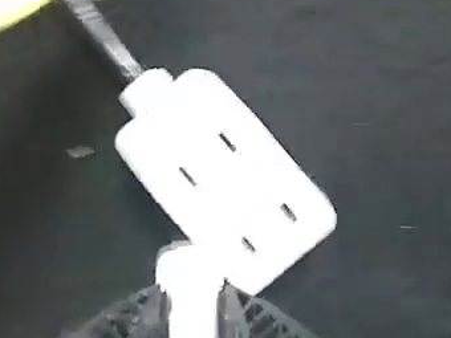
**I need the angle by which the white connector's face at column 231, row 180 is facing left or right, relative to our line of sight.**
Right by 4 degrees.

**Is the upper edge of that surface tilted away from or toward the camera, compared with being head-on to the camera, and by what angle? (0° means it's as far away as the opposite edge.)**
Toward by 6 degrees.

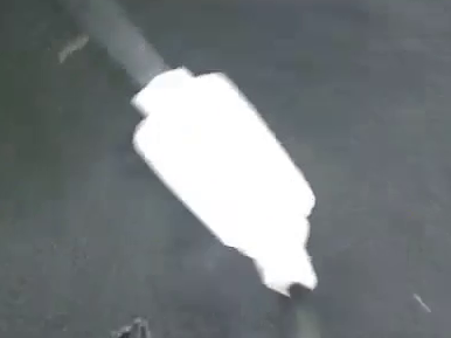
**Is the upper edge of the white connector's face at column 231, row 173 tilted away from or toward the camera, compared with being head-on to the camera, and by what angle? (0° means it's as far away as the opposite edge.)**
Toward by 18 degrees.

